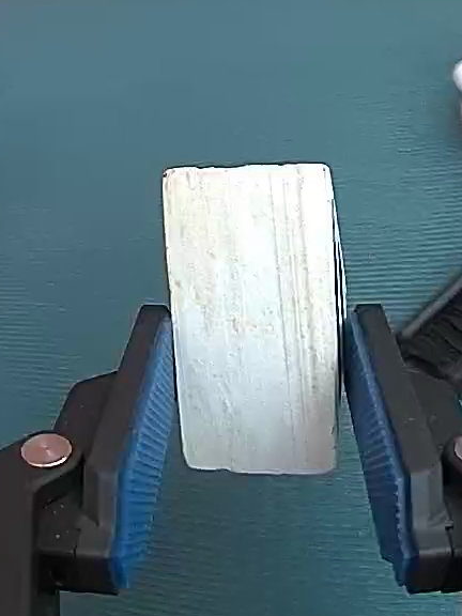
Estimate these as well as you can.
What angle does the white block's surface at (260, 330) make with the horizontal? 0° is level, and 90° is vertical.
48 degrees
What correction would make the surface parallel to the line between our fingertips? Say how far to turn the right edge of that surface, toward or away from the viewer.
turn it 8 degrees away from the viewer
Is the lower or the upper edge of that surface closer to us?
upper
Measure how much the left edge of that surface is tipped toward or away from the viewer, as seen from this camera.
8 degrees away
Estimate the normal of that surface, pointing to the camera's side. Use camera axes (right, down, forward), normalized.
[-0.18, 0.24, -0.96]
